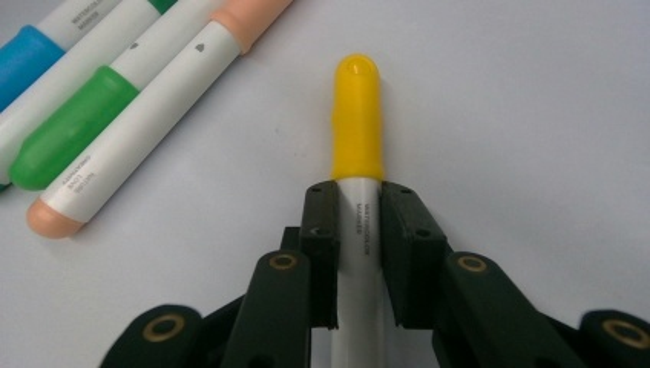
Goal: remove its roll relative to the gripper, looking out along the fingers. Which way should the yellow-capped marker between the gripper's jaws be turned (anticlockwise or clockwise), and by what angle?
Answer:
turn it 2° anticlockwise
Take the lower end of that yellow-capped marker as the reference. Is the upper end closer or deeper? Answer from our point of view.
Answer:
deeper
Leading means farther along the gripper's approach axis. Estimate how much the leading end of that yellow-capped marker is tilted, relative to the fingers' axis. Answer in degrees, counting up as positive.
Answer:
60
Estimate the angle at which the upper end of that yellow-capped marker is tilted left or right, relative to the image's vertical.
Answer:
0°
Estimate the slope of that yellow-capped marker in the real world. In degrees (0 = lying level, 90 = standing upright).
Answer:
4°
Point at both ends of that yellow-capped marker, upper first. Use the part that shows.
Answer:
(357, 54) and (356, 179)
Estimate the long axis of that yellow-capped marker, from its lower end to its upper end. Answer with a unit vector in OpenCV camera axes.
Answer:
[0.03, -0.98, 0.21]
